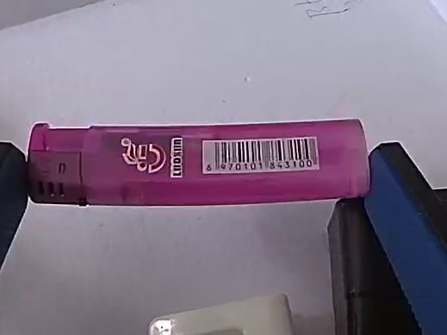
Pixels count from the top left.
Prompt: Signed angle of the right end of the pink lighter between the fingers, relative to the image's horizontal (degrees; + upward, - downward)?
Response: 1

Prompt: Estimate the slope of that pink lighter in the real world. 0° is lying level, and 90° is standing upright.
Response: 4°

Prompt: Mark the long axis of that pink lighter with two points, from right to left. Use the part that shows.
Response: [368, 157] and [28, 165]

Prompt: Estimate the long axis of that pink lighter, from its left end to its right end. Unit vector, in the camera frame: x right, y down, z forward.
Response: x=1.00, y=-0.03, z=0.03

